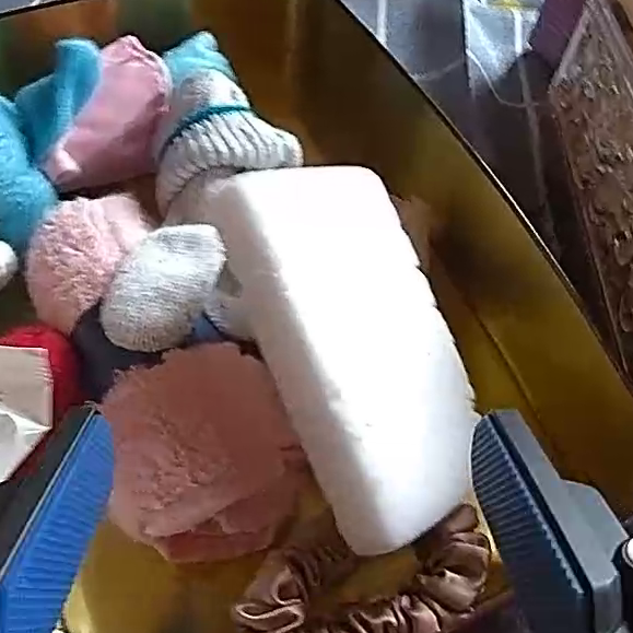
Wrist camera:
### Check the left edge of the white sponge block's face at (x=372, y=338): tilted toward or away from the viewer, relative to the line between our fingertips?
Toward the viewer

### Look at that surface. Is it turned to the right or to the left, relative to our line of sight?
To the right

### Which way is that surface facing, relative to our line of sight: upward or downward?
Upward

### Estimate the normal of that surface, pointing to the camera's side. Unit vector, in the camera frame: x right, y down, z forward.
x=0.62, y=-0.34, z=-0.71

